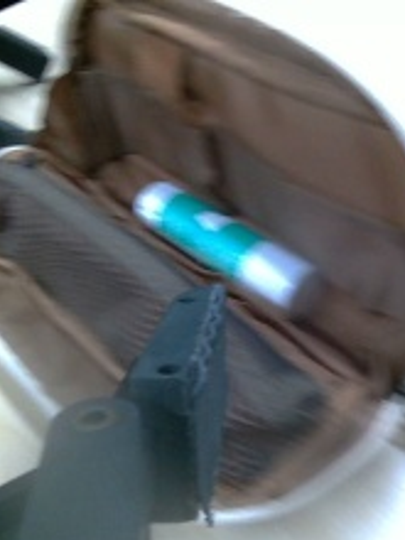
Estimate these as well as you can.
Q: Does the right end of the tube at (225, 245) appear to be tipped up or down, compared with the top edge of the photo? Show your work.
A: Ends: right (310, 293); left (137, 194)
Result: down
